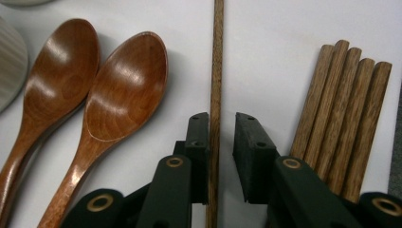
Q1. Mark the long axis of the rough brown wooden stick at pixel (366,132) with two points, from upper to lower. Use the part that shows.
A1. (385,62) and (348,199)

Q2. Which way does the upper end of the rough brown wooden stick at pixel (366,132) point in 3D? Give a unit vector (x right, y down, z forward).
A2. [0.44, -0.87, 0.25]

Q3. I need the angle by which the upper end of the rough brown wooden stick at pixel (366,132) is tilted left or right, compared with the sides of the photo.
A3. 15 degrees right

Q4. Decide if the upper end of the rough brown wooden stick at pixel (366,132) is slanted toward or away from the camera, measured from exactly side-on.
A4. Away from the camera

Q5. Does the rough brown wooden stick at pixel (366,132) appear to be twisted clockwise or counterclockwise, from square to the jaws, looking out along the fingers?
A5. Clockwise

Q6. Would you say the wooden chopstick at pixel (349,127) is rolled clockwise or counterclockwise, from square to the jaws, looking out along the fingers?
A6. Clockwise

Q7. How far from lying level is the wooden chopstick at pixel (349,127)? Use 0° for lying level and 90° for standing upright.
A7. 4 degrees

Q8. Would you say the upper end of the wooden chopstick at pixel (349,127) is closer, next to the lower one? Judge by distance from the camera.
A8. No

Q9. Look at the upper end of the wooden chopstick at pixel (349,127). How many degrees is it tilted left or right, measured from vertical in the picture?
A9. 15 degrees right

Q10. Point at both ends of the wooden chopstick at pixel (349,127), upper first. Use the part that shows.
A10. (368,59) and (331,192)

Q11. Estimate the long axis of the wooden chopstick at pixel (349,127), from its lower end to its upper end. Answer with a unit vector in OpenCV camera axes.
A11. [0.41, -0.88, 0.23]

